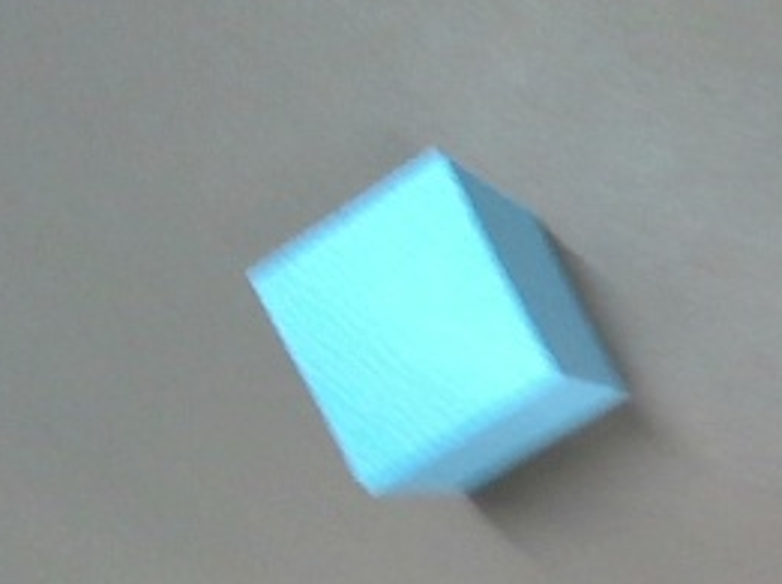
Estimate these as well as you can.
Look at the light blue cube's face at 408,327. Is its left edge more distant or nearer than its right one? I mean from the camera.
more distant

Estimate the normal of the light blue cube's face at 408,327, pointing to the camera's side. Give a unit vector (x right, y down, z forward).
x=-0.42, y=-0.13, z=-0.90

